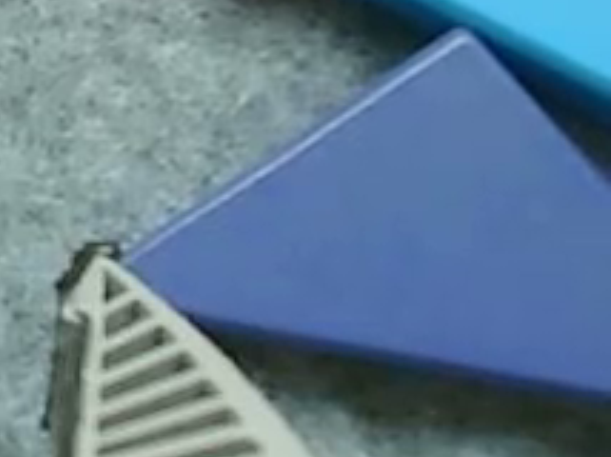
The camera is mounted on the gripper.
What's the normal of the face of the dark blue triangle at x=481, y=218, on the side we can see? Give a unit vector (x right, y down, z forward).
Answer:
(0.26, -0.08, -0.96)
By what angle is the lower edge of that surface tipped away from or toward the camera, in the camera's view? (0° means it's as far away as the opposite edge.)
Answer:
6 degrees toward
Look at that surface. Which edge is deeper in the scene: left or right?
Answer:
right
